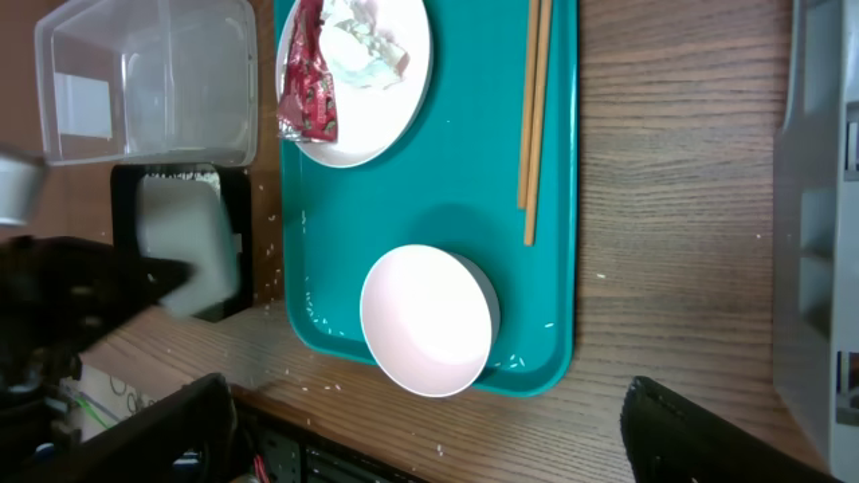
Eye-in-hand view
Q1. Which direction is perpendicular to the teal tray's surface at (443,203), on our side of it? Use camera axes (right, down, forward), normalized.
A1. [-0.53, 0.08, -0.84]

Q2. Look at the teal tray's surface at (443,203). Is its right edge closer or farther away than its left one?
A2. closer

